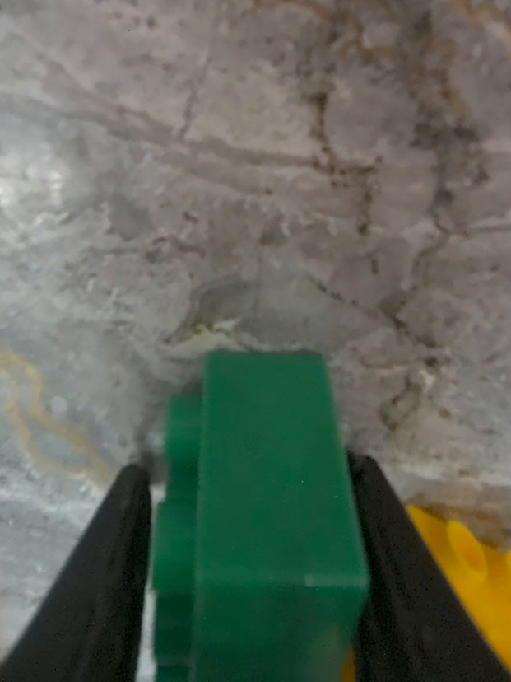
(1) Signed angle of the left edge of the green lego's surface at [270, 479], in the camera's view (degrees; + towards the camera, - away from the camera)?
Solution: 7
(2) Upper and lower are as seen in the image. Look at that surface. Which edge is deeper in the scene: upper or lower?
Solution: Upper.
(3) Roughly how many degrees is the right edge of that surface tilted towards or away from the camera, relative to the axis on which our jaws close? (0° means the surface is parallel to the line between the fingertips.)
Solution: Away by 4 degrees.
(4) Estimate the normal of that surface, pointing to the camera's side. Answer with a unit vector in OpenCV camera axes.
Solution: (0.10, -0.57, -0.81)
